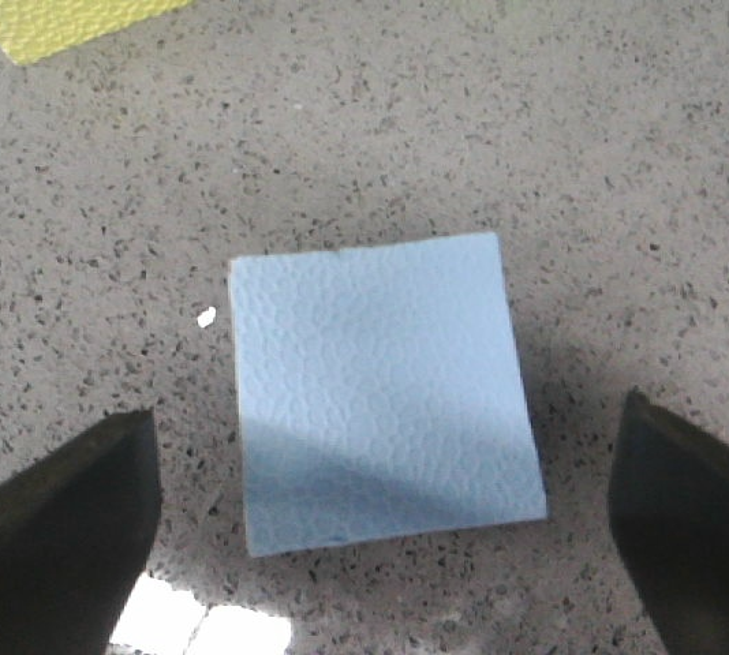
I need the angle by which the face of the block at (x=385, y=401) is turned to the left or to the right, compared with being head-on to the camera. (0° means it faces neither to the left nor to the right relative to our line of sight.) 4° to the right
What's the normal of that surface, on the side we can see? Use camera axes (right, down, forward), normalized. [0.04, -0.19, -0.98]
